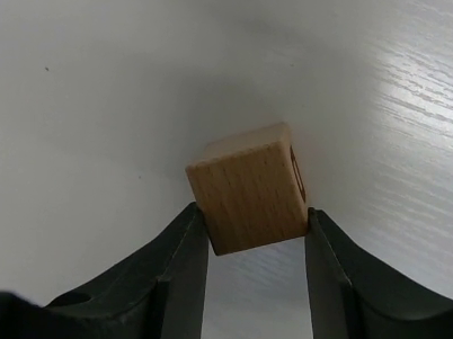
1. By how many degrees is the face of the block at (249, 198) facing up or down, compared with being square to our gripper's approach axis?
33° up.
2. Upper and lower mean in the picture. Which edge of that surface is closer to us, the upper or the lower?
The upper edge.
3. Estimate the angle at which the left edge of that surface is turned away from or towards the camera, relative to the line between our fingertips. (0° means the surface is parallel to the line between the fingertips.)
6° away from the camera.
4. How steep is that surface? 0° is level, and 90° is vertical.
2°.
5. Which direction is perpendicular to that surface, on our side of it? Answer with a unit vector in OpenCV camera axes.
[-0.17, 0.30, -0.94]
